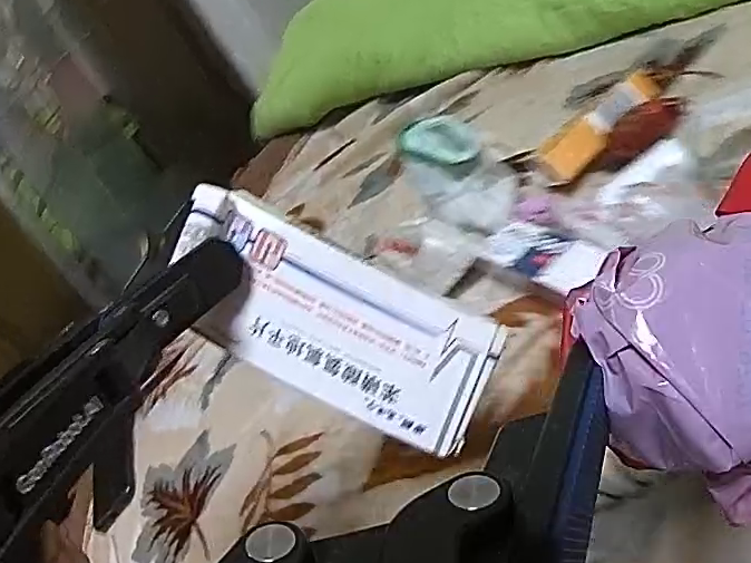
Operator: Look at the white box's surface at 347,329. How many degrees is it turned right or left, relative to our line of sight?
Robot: Left by 9 degrees.
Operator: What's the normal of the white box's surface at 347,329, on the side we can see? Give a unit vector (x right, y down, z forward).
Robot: (-0.12, 0.00, -0.99)
